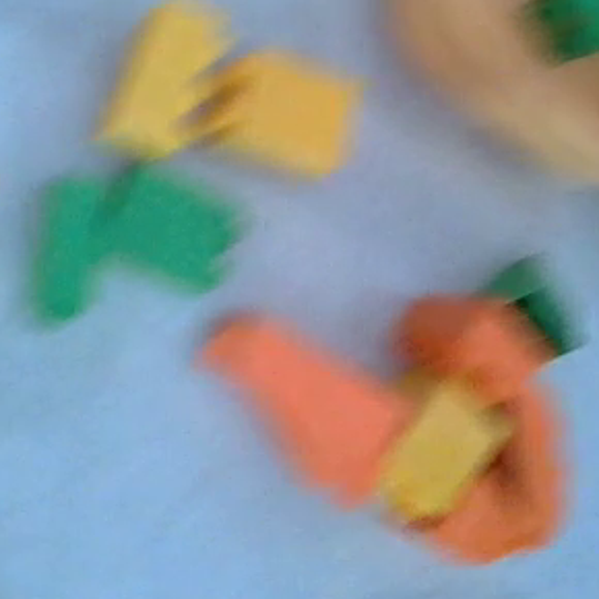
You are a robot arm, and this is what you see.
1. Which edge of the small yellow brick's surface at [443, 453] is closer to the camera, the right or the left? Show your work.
Normal (right, down, forward): [0.37, 0.04, -0.93]
Result: left
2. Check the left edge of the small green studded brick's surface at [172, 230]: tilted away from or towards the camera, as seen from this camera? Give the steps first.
Normal (right, down, forward): [0.41, 0.05, -0.91]
Result: towards
